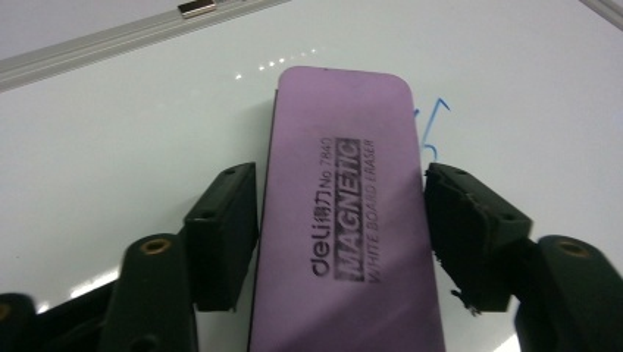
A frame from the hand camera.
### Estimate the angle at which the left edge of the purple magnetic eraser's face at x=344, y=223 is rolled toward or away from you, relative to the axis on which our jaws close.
4 deg toward me

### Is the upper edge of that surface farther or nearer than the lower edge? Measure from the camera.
Farther

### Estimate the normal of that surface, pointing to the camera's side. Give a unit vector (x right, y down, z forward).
x=0.07, y=-0.43, z=-0.90

